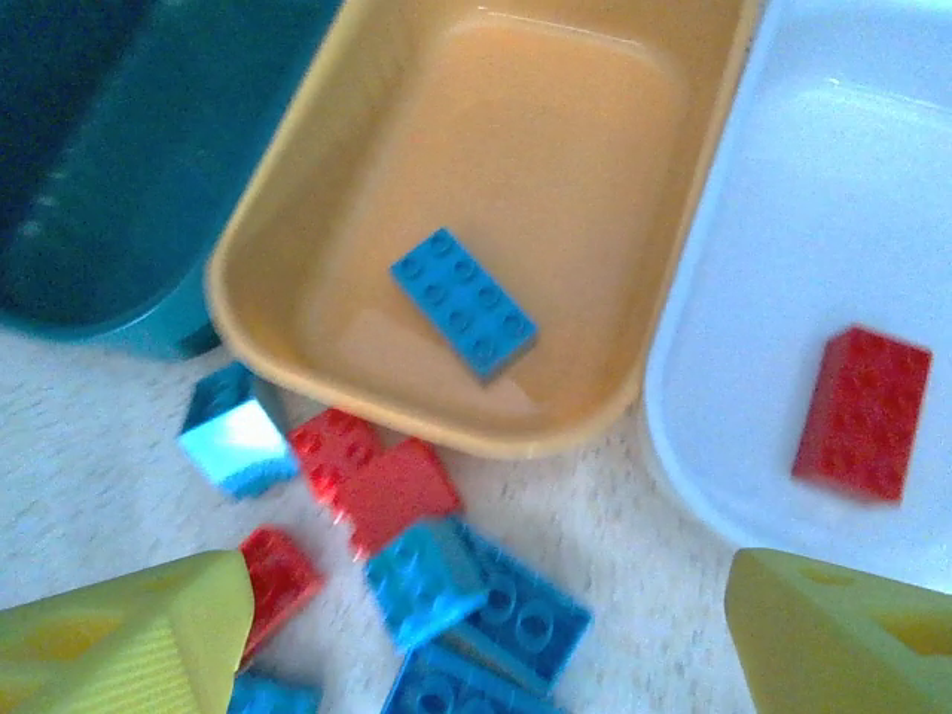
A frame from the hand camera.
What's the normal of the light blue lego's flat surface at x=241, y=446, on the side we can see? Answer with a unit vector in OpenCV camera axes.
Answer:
(0.26, 0.41, -0.87)
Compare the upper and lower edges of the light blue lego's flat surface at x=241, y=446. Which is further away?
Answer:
The lower edge.
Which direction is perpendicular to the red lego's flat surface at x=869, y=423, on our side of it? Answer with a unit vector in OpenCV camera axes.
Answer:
(-0.12, -0.28, -0.95)
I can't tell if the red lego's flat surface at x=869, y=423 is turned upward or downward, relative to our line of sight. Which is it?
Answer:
Upward.
